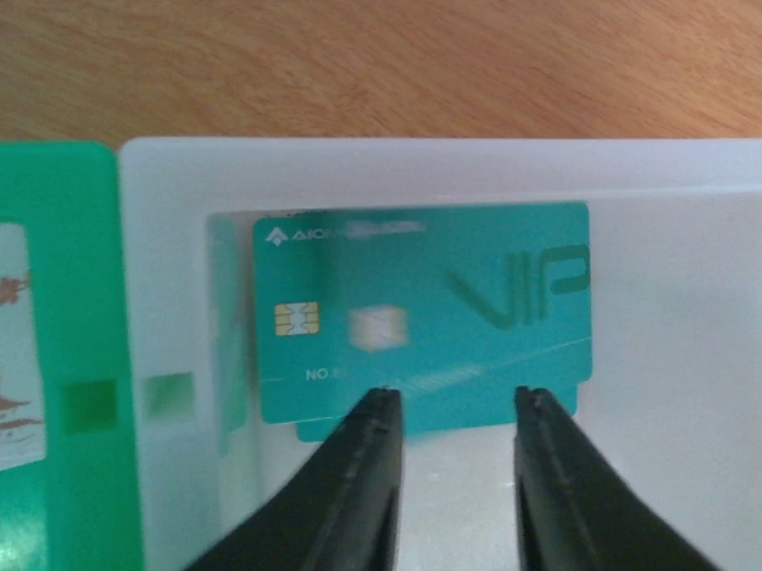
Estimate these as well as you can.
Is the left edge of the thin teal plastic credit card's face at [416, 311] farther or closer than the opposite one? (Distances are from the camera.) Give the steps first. Normal (right, down, forward): (0.13, 0.16, -0.98)
Result: Closer
